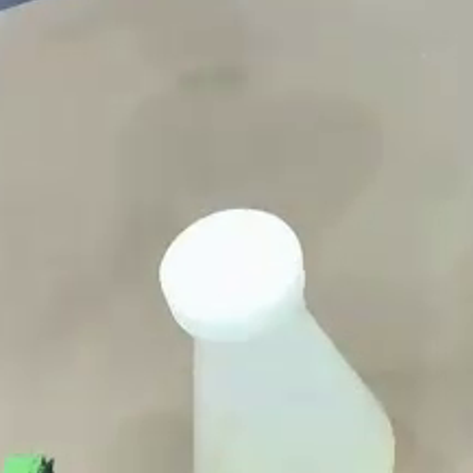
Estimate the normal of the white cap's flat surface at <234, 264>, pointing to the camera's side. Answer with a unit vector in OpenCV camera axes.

(-0.19, -0.69, -0.70)

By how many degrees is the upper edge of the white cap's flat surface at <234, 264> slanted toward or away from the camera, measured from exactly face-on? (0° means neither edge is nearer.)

away by 43 degrees

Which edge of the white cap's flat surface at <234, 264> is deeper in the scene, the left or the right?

left

